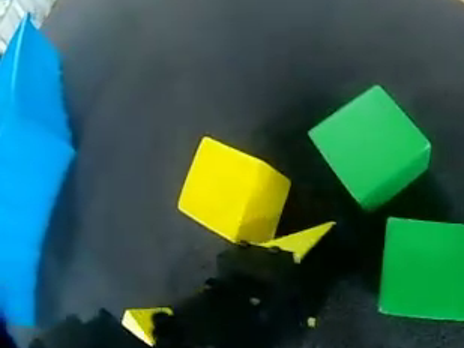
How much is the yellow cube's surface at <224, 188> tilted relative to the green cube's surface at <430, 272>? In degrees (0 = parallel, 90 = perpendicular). 3 degrees
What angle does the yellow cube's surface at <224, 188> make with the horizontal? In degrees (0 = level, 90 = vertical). 3 degrees
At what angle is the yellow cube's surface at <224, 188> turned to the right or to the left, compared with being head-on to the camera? Left by 31 degrees
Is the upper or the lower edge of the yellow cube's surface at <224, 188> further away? Upper
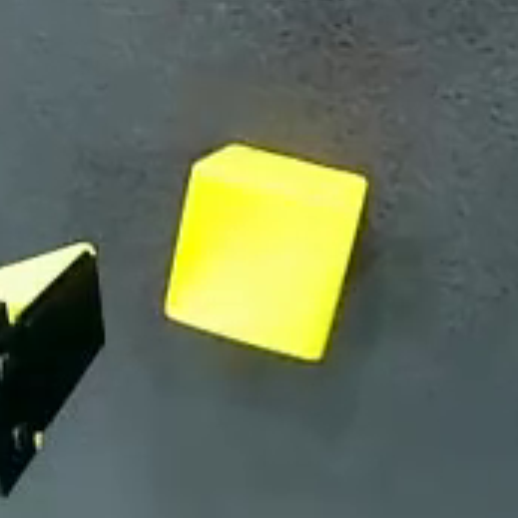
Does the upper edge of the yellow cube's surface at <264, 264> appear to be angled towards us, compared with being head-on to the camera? Yes
